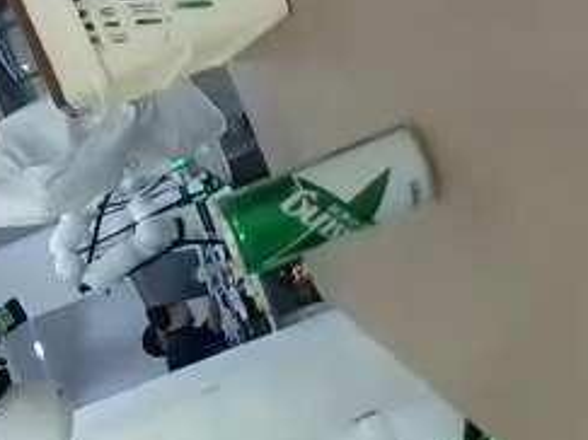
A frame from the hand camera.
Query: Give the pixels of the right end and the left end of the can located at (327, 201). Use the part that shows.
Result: (428, 155) and (225, 248)
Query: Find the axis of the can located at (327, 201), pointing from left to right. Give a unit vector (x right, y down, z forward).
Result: x=0.91, y=-0.42, z=0.07
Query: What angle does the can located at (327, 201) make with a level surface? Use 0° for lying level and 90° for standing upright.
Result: 84 degrees.
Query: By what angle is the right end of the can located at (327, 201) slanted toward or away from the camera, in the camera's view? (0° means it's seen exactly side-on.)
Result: 6 degrees away from the camera.
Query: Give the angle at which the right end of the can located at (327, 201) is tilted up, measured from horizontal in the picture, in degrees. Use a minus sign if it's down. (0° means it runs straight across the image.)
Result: 25
